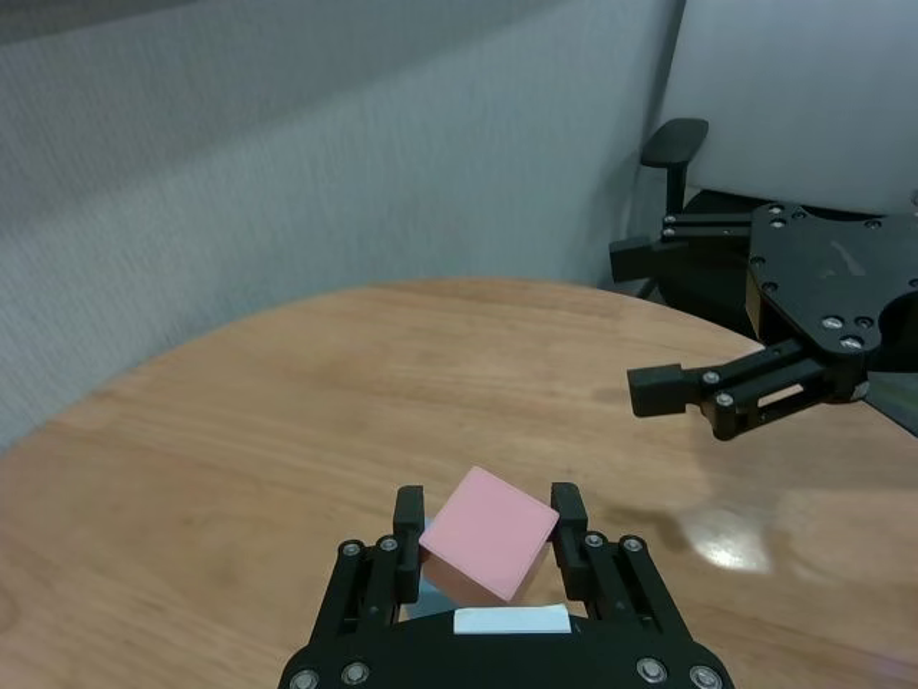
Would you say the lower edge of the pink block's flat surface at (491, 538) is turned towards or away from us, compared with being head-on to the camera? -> towards us
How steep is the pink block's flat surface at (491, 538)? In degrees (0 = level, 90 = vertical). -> 11°
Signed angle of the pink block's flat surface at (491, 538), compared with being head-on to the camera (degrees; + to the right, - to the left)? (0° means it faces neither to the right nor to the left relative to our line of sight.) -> 4
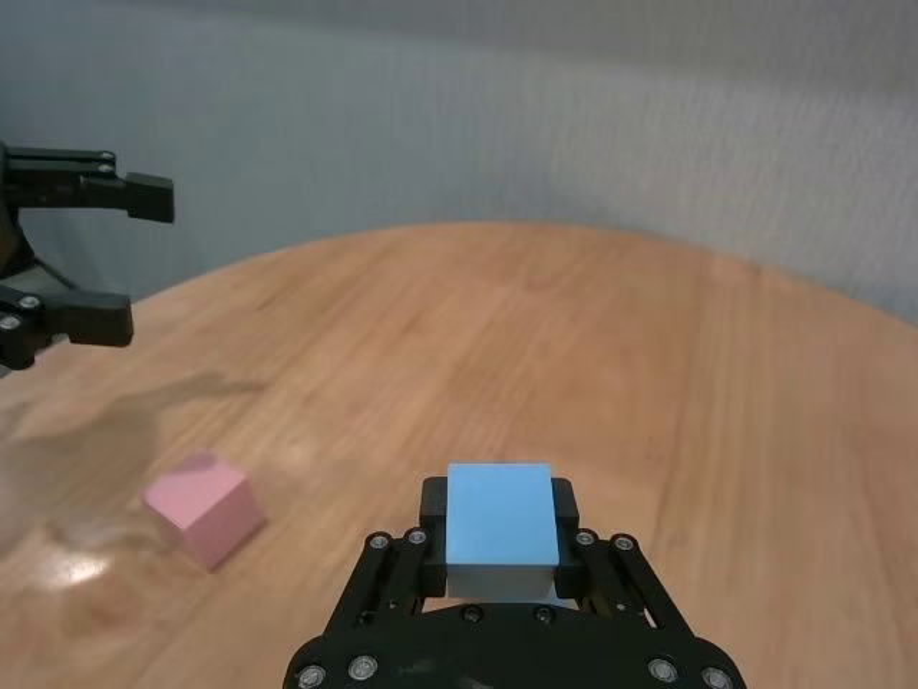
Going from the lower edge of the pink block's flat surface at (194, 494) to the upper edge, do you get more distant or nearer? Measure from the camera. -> more distant
